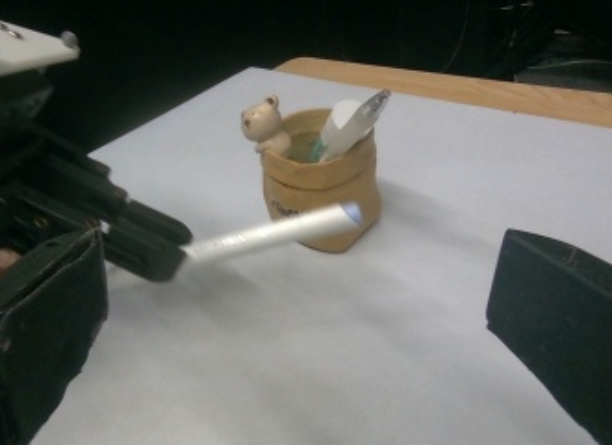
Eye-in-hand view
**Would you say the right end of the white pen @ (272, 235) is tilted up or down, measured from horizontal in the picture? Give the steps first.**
Ends: right (361, 212); left (185, 257)
Result: Up.

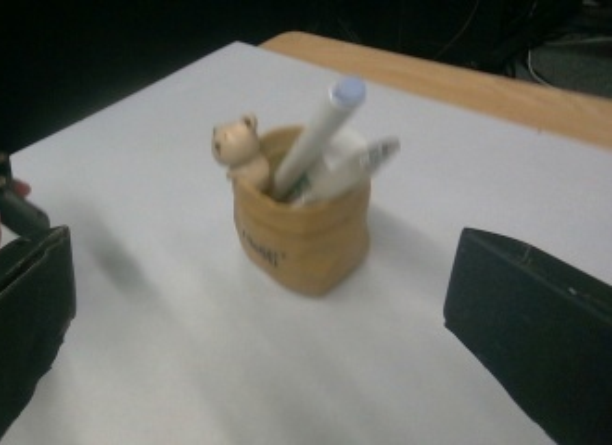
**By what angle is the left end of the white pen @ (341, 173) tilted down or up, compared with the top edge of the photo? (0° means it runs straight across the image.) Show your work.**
Ends: left (288, 199); right (400, 146)
Result: 25° down.

